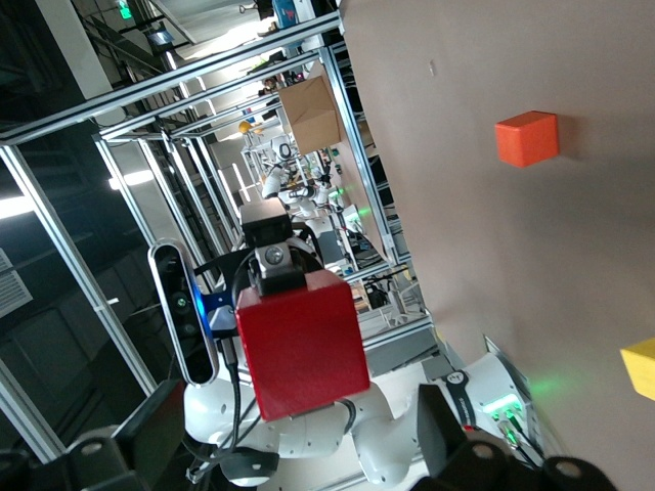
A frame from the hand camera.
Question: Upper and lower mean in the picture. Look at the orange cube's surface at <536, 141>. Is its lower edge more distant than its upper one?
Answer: yes

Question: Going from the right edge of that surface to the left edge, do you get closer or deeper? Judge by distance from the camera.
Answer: closer

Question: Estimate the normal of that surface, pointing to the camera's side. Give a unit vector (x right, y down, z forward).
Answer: [0.13, 0.38, -0.92]

